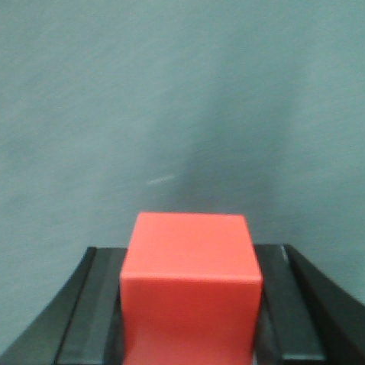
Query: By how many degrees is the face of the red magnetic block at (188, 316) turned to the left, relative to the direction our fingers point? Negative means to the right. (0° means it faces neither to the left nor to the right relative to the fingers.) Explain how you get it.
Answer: Normal (right, down, forward): [-0.04, 0.46, -0.89]
Fingers: [-0.01, -0.39, 0.92]
Result: 2
